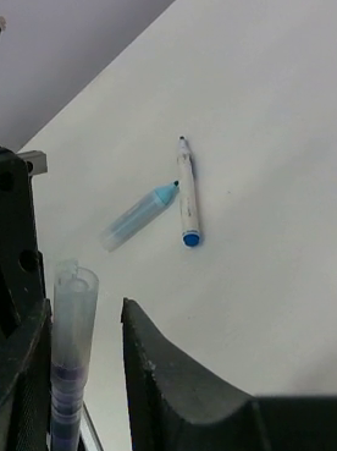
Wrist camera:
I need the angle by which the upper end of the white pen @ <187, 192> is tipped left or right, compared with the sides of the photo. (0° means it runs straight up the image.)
4 deg left
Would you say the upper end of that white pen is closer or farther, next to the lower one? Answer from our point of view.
farther
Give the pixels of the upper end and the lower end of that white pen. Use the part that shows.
<183, 137> and <191, 246>
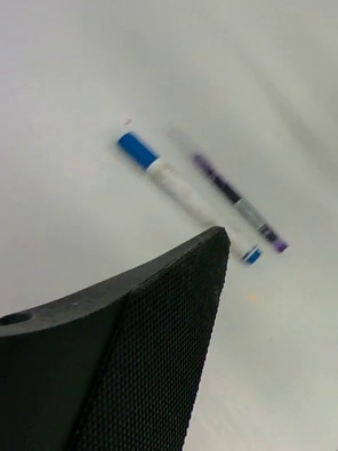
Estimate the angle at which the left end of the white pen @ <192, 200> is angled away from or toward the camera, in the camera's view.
6 deg away
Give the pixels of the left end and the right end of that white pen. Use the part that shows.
<121, 137> and <257, 258>
